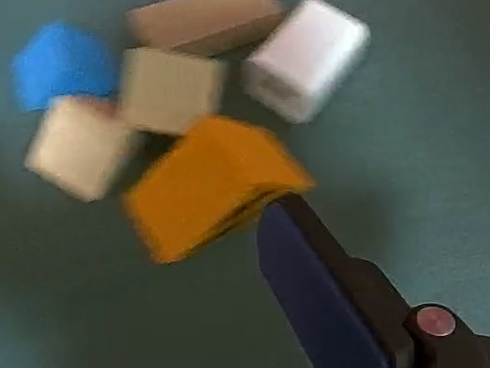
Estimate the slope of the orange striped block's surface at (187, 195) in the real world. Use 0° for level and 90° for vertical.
46 deg

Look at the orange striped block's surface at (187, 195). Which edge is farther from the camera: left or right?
the left edge

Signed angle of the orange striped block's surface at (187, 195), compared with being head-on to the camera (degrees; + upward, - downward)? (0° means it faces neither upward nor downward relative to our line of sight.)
2

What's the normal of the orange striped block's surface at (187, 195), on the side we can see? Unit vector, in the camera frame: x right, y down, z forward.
x=-0.46, y=-0.03, z=-0.89

